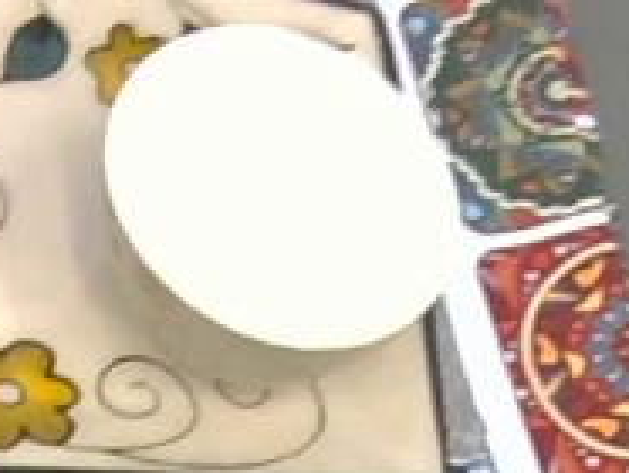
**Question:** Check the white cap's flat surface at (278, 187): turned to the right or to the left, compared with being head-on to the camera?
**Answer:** Right

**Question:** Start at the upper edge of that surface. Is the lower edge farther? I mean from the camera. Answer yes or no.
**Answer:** No

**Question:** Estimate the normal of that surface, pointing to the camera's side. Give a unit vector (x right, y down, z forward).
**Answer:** [0.33, -0.58, -0.75]

